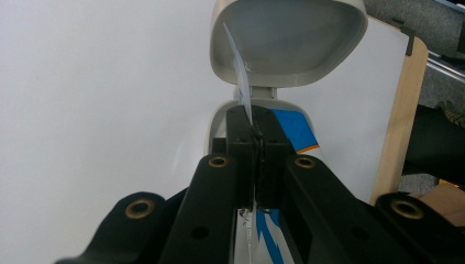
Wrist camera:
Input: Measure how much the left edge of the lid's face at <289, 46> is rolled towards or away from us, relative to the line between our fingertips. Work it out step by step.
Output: Normal (right, down, forward): [0.00, 0.96, -0.29]
Line between the fingertips: [1.00, 0.00, 0.00]
Result: 0°
